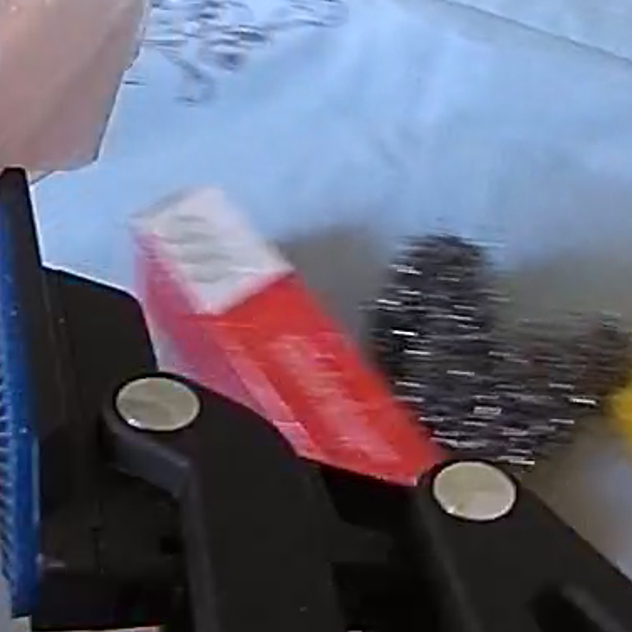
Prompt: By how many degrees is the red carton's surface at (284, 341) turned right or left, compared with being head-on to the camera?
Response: 1° right

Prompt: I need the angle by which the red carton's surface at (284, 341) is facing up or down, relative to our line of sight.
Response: 27° up

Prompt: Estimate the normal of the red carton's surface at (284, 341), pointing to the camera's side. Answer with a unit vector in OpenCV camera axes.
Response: [0.04, -0.47, -0.88]

